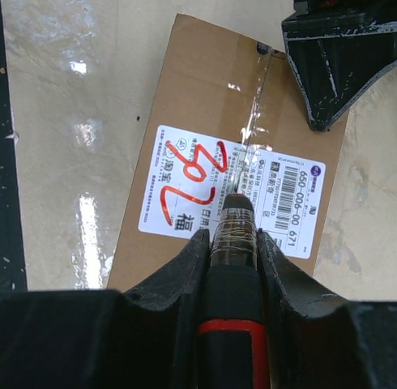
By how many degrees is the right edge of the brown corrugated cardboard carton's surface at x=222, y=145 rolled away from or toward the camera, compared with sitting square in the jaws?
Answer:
12° away from the camera
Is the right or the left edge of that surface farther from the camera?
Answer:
the right edge
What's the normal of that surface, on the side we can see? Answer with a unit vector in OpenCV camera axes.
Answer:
x=0.08, y=0.01, z=-1.00
